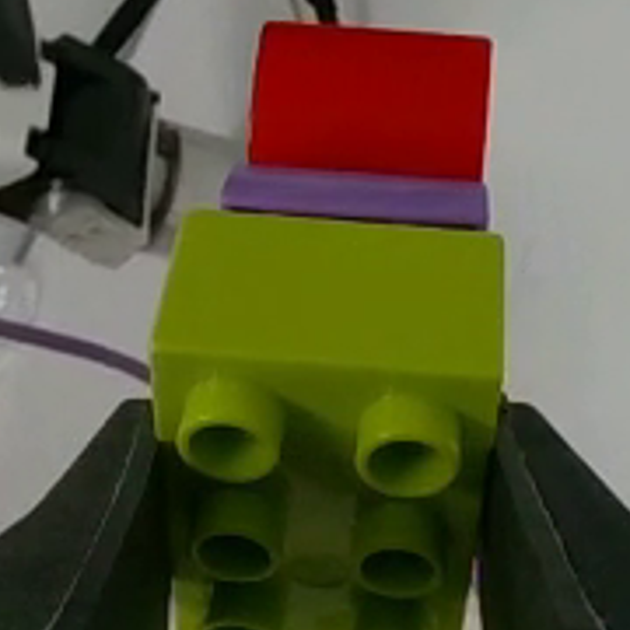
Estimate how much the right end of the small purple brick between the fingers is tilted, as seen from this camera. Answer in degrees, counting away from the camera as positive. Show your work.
Ends: right (489, 207); left (223, 186)
Axis, left to right (right, down, forward): x=0.99, y=0.09, z=-0.11
Result: -5

